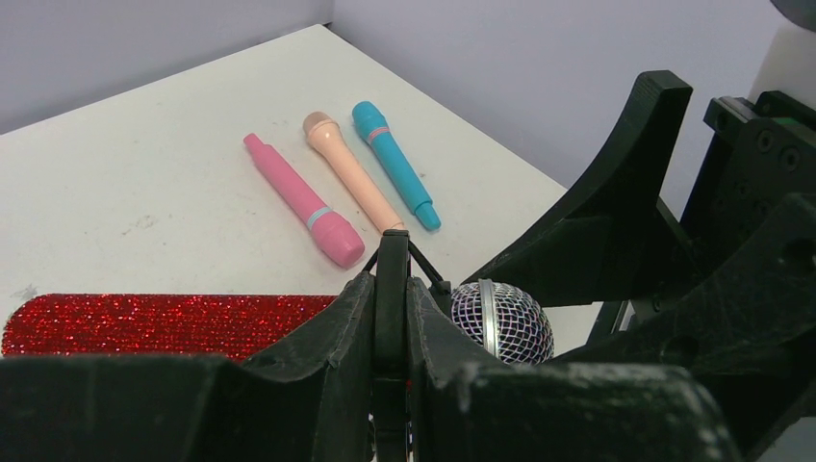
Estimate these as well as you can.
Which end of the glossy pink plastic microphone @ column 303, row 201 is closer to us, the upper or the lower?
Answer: the lower end
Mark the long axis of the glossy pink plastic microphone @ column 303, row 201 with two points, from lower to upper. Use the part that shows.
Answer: column 357, row 261 and column 246, row 136
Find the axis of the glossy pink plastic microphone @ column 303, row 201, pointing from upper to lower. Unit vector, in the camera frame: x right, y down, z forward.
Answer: x=0.66, y=0.66, z=-0.37
